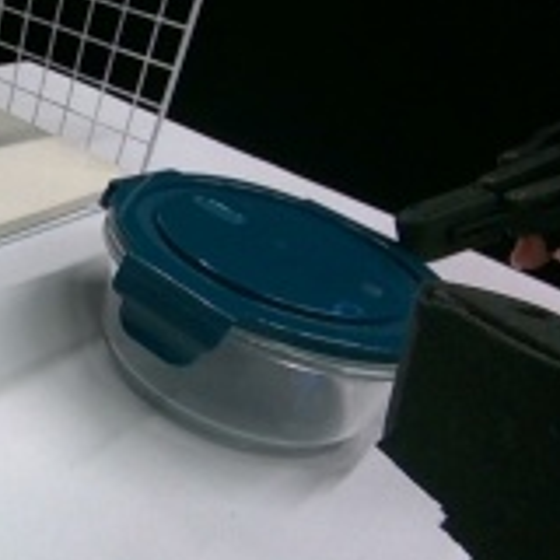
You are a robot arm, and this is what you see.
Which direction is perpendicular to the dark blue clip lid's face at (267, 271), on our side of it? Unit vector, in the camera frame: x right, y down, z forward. (0.38, -0.82, -0.42)
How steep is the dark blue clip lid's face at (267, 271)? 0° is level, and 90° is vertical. 1 degree
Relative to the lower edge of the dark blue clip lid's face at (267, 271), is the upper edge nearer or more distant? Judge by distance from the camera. more distant
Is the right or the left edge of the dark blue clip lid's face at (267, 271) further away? right
